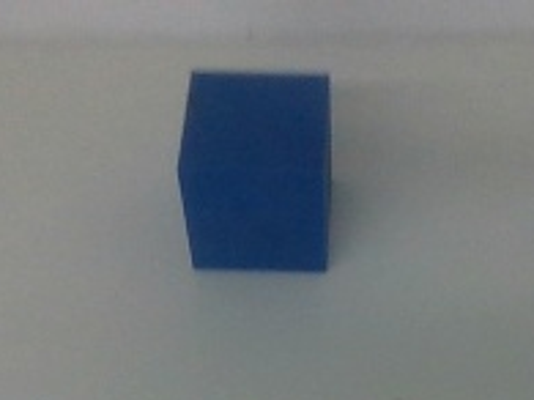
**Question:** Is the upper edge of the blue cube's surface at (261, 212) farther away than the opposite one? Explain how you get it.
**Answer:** Normal (right, down, forward): (-0.08, 0.74, -0.67)
Result: no

